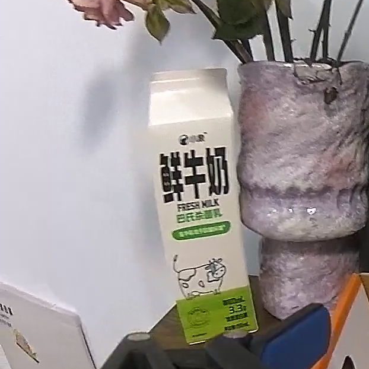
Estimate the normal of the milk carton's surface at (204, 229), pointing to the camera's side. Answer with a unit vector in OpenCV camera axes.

x=0.02, y=0.23, z=-0.97

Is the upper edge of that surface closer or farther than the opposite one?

closer

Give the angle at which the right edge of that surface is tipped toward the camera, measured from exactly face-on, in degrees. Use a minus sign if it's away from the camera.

-5

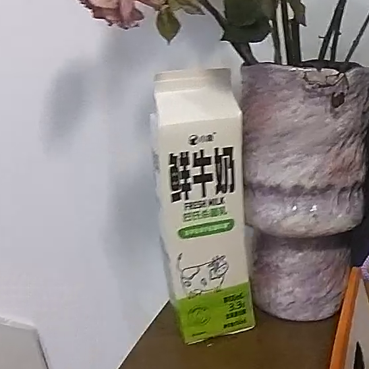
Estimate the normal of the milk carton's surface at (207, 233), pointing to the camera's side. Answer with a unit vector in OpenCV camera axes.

x=0.17, y=0.25, z=-0.95

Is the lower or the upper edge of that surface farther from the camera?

lower

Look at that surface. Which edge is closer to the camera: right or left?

left

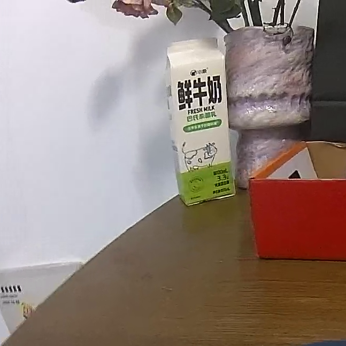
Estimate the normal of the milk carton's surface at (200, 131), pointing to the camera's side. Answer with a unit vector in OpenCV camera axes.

x=0.12, y=0.13, z=-0.98

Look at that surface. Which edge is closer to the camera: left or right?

left

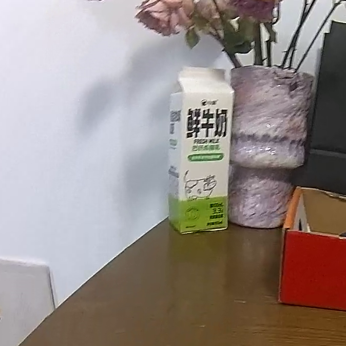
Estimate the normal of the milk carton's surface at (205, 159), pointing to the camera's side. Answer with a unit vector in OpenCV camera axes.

x=0.25, y=0.13, z=-0.96

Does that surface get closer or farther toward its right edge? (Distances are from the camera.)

farther

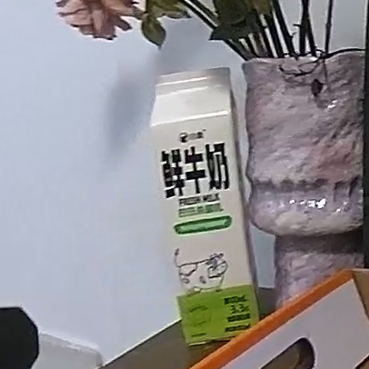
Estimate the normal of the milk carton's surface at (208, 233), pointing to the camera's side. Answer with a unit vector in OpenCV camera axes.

x=-0.15, y=0.17, z=-0.97

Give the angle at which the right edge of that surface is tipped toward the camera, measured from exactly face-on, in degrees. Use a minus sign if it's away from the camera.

6

